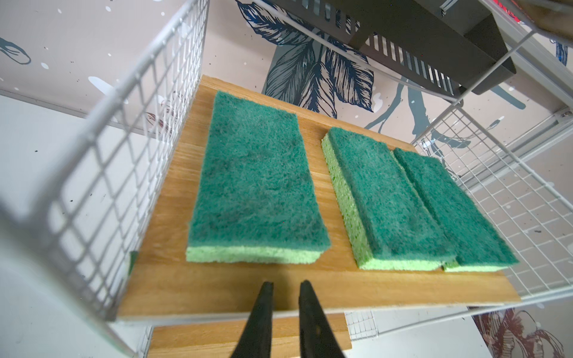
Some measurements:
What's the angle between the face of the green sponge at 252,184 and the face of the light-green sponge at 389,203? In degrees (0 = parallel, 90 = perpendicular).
1°

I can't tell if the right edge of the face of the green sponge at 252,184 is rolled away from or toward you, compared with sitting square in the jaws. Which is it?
away

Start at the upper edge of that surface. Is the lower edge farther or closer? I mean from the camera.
closer

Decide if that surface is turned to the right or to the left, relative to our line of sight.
right

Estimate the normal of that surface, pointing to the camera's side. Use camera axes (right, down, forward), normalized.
x=0.34, y=-0.61, z=-0.71

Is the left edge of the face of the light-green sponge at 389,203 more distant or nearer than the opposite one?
nearer

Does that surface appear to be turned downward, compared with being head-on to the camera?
no

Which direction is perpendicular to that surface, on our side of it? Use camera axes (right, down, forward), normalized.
x=0.35, y=-0.63, z=-0.70

